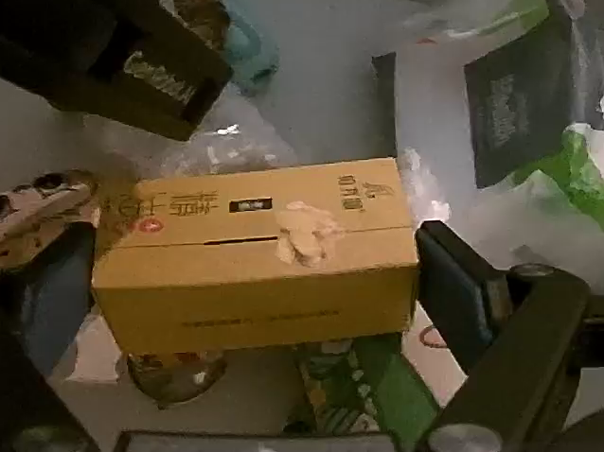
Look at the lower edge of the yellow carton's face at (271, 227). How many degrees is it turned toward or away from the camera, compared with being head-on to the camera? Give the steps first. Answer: Normal (right, down, forward): [-0.03, -0.62, -0.78]
Result: 39 degrees toward
